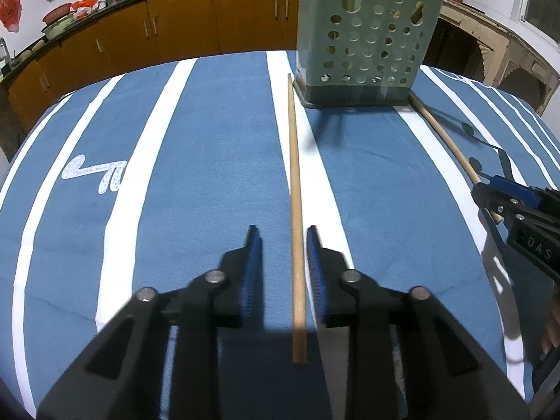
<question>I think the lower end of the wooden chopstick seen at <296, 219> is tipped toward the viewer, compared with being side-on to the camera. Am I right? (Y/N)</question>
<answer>Y</answer>
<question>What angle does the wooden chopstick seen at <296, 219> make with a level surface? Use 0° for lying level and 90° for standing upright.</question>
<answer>0°.</answer>
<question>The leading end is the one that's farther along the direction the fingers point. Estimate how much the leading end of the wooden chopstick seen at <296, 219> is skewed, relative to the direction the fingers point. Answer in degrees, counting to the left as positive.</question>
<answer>0</answer>
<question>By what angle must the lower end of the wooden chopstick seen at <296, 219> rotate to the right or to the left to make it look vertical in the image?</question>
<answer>Turn it 2° to the left.</answer>
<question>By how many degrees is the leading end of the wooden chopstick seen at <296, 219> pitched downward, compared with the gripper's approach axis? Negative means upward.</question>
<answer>-36</answer>
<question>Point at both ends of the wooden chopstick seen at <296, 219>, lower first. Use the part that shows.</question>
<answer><300, 363> and <289, 73></answer>
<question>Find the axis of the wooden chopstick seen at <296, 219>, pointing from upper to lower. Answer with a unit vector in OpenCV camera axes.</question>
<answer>x=-0.01, y=0.86, z=-0.52</answer>
